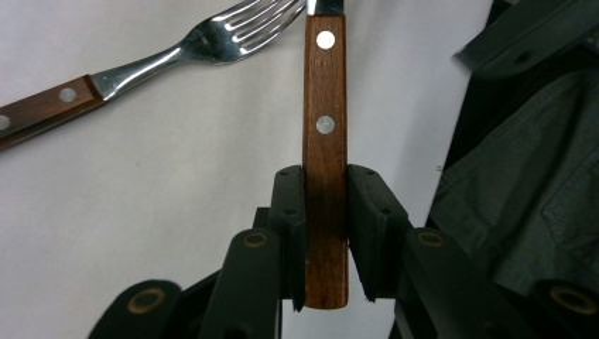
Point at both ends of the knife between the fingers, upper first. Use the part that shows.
(x=324, y=1) and (x=327, y=308)
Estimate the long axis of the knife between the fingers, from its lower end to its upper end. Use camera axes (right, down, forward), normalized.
(-0.01, -1.00, 0.03)
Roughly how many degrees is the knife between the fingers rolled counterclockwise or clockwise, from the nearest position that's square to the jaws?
0°
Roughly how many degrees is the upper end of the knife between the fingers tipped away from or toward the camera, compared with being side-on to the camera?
Away from the camera by 5°
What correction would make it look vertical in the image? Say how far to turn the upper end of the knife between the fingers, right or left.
Turn it right by 1°
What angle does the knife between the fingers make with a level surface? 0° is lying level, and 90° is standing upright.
0°
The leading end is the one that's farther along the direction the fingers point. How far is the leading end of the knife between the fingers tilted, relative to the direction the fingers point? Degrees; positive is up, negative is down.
71
